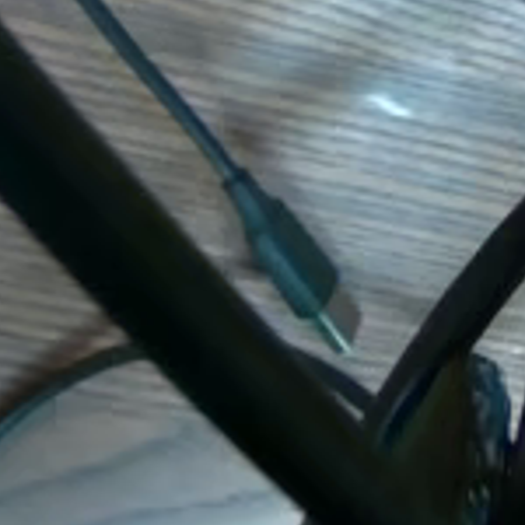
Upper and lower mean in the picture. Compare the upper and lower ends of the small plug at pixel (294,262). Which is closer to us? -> upper
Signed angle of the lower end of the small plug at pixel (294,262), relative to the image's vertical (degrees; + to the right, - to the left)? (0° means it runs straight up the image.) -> 36
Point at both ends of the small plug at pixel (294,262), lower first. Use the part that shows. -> (355,346) and (234,177)
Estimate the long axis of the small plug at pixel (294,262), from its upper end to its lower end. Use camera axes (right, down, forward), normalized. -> x=0.58, y=0.80, z=0.18
